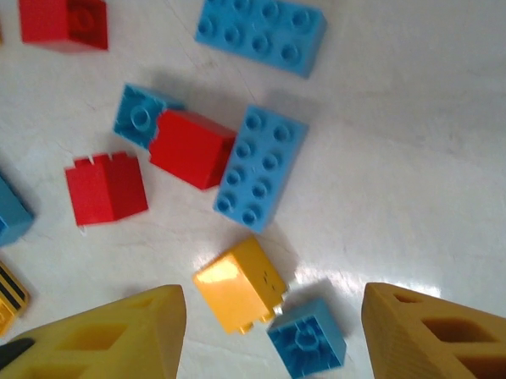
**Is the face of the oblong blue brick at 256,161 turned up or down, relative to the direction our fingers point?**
Up.

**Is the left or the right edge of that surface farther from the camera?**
The left edge.

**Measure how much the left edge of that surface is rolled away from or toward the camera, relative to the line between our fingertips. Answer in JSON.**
{"direction": "away", "degrees": 17}

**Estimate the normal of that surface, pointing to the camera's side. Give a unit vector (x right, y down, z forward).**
(-0.33, 0.18, -0.92)

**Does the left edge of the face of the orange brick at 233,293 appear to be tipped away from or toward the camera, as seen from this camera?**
Away.

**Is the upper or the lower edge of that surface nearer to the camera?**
The upper edge.

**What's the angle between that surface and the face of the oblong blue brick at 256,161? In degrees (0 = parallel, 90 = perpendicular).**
1°.

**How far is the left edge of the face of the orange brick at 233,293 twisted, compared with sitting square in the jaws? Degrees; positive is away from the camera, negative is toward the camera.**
18

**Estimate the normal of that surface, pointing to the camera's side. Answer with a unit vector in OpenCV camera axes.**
(-0.35, 0.17, -0.92)

